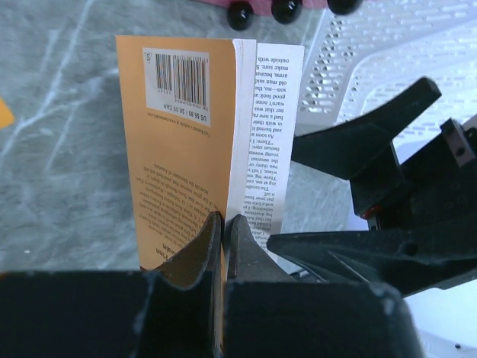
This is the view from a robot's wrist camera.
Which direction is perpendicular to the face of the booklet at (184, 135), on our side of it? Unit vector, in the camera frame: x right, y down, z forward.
x=-0.67, y=0.25, z=-0.70
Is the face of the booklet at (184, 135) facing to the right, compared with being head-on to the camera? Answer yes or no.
No
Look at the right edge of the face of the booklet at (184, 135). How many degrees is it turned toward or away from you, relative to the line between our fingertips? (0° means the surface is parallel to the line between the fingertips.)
41° toward me
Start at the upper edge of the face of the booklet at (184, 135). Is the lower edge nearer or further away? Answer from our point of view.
Further away
